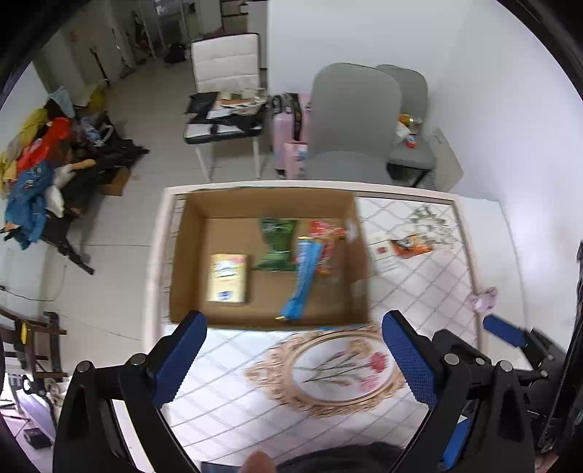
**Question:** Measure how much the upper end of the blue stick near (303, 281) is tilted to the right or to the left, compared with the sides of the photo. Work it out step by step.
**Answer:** Ends: upper (313, 241); lower (292, 321)
Result: 15° right.

